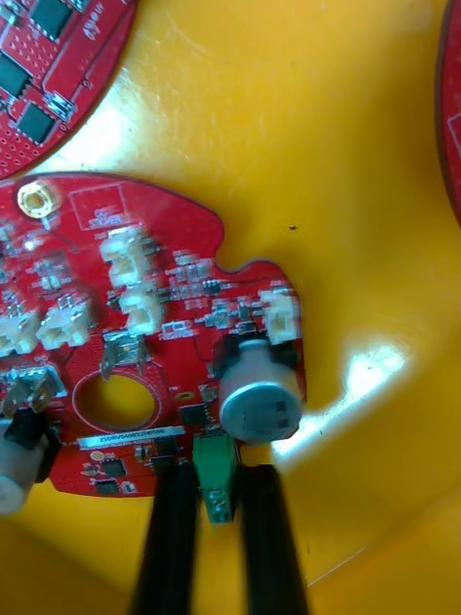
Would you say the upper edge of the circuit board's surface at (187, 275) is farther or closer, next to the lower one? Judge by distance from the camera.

closer

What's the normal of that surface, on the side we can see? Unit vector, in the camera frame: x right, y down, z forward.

(0.08, 0.53, -0.84)

